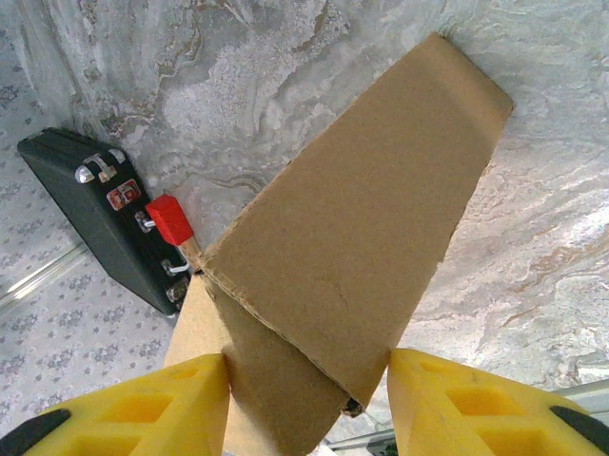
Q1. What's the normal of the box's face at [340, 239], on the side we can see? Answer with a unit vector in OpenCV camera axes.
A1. (0.41, -0.33, -0.85)

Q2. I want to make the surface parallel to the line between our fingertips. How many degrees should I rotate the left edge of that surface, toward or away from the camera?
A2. turn it 25° away from the camera

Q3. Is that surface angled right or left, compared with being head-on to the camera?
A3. right

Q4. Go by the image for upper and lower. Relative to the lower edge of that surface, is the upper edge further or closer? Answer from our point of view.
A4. further

